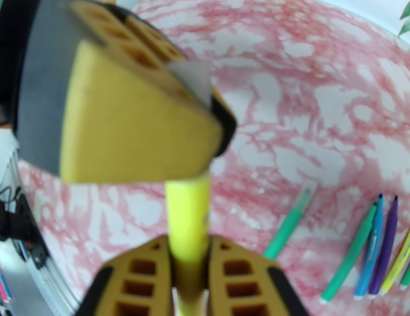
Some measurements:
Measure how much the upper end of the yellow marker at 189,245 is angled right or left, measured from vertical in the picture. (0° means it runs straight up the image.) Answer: 2 degrees left.
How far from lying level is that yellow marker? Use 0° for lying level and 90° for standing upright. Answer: 32 degrees.
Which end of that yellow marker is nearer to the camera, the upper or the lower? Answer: The upper end.
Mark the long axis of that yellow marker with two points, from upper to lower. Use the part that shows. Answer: 187,171 and 191,315
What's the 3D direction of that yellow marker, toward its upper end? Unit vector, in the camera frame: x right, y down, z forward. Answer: [0.00, -0.97, -0.24]
